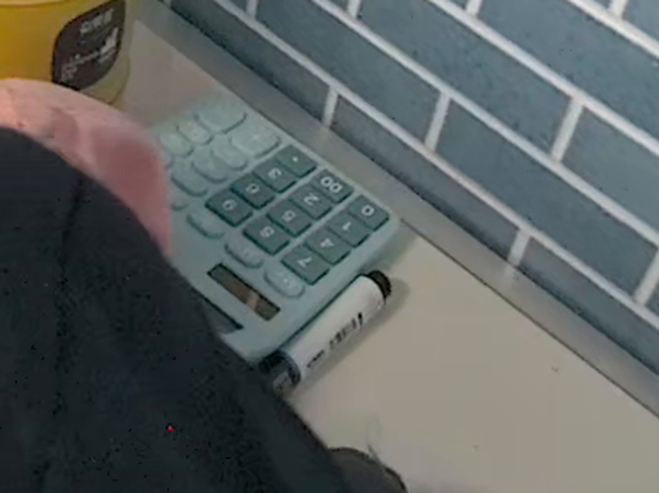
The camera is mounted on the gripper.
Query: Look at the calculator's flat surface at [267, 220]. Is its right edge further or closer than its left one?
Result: further
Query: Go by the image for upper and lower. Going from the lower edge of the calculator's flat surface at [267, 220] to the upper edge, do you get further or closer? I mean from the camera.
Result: further
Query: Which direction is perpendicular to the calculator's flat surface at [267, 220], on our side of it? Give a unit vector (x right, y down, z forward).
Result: [0.28, -0.72, -0.64]
